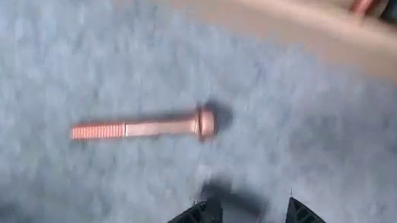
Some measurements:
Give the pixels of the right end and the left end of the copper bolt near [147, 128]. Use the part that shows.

[215, 123] and [70, 133]

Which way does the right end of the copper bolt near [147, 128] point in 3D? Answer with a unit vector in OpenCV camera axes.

[0.98, -0.08, -0.18]

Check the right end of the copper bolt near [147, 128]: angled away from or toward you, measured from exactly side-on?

Toward

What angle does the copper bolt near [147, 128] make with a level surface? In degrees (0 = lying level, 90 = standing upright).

4°

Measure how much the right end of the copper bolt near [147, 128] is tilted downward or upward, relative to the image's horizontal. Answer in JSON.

{"direction": "up", "degrees": 4}

